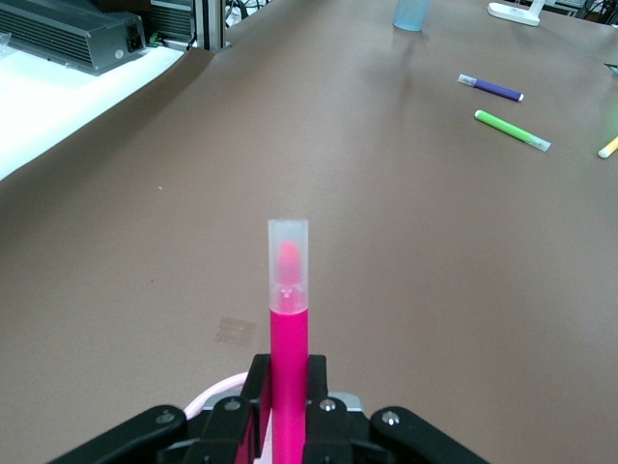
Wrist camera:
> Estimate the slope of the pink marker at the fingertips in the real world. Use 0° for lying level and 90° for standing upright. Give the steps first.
Ends: upper (287, 219); lower (290, 463)
Axis, lower to upper (right, down, forward): [-0.01, -1.00, 0.05]
Up: [0.14, -0.71, -0.69]
Result: 42°
